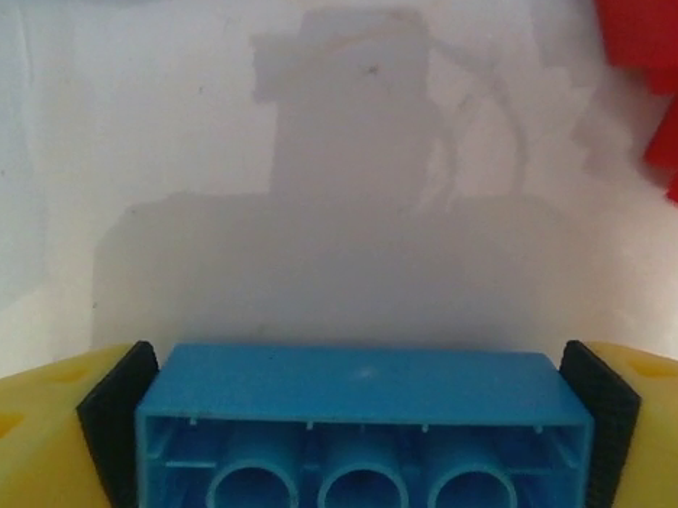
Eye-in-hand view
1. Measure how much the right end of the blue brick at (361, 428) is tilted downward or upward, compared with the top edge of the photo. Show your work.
Ends: right (593, 433); left (134, 422)
Result: 1 degree down
